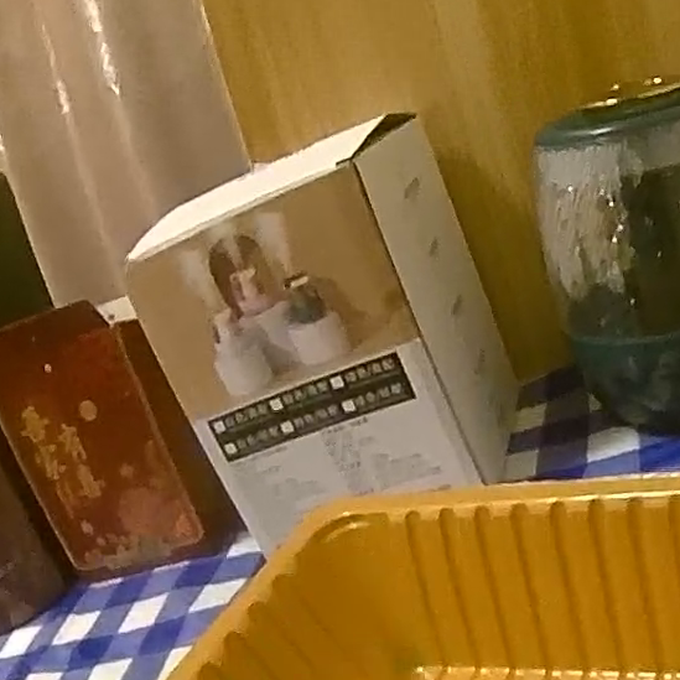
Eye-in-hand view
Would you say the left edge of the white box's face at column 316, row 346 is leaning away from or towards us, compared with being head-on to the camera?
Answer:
away
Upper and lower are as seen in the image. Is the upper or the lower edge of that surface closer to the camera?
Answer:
upper
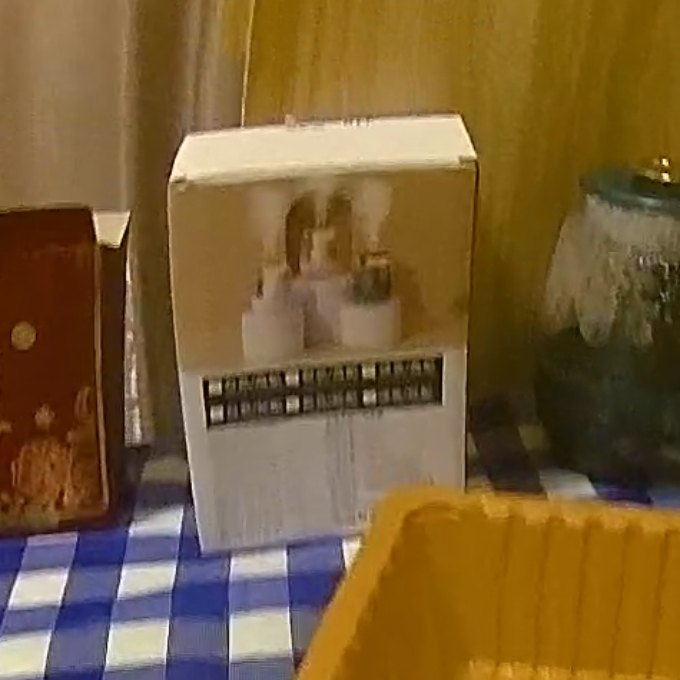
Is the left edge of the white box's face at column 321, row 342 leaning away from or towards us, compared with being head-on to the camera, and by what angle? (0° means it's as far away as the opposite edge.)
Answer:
towards by 1°
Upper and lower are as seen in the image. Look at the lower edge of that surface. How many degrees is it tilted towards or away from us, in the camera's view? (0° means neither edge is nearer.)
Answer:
away by 20°
